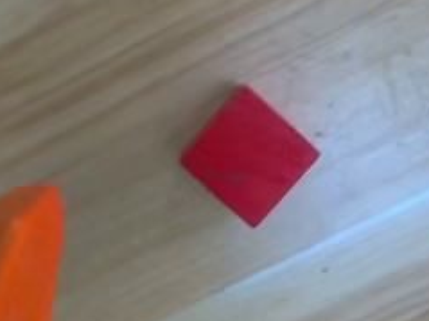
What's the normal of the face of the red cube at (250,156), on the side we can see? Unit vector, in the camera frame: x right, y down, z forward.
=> x=0.01, y=0.12, z=-0.99
